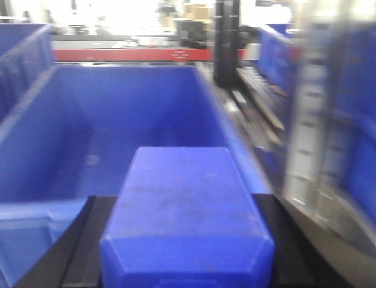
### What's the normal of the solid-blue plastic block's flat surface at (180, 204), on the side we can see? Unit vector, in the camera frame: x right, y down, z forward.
x=0.02, y=-0.92, z=-0.38

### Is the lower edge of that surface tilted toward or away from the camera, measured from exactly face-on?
toward

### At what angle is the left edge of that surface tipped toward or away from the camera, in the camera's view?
1 degree toward

